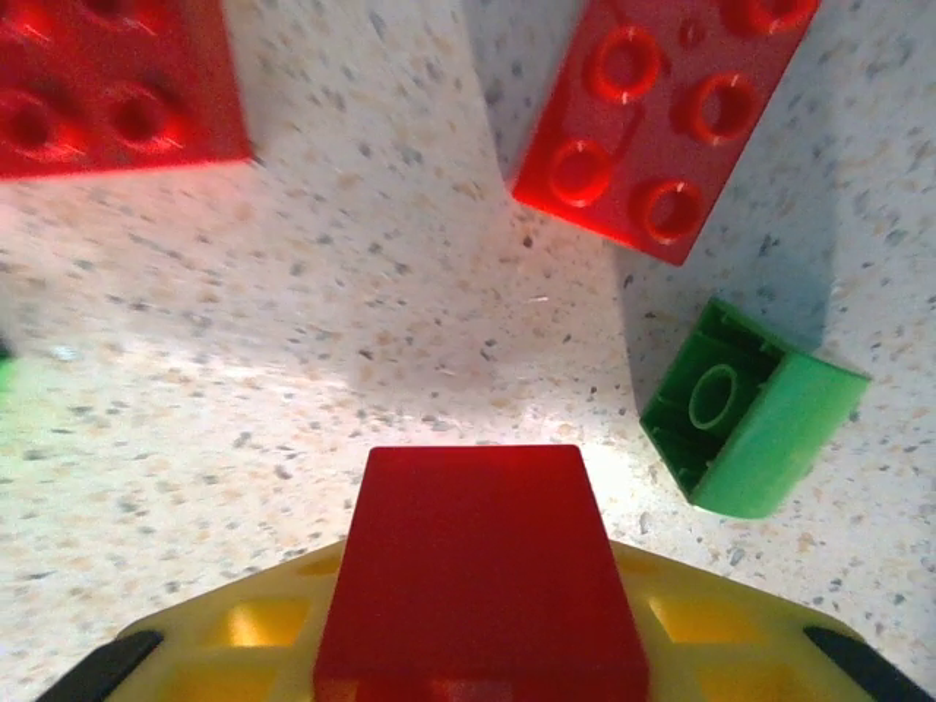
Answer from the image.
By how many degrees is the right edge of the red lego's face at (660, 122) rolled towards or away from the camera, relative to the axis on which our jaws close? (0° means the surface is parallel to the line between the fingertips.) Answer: 1° towards the camera
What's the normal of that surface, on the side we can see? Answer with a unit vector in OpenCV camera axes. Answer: (-0.02, 0.36, -0.93)
